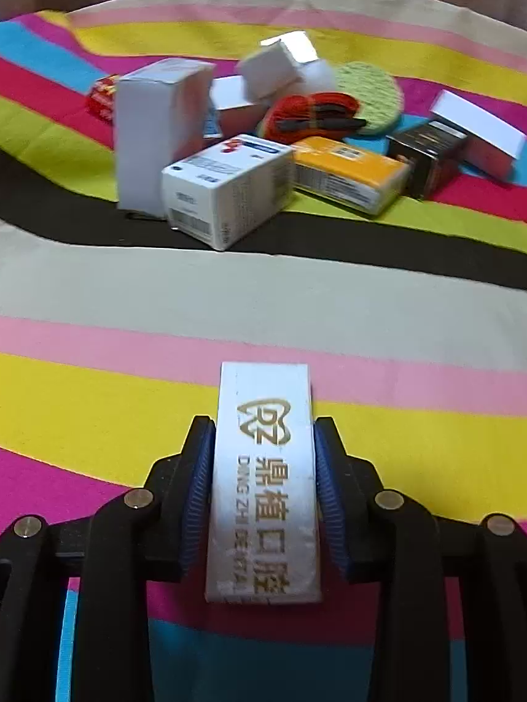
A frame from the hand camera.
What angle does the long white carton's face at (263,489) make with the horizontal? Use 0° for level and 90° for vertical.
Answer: 2 degrees.
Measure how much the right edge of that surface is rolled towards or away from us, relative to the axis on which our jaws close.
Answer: Towards by 1 degree.
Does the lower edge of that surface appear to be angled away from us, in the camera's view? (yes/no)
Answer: No.
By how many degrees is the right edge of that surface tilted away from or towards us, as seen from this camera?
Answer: 0 degrees.
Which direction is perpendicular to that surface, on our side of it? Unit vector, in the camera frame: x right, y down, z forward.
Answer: (0.00, -0.58, -0.82)
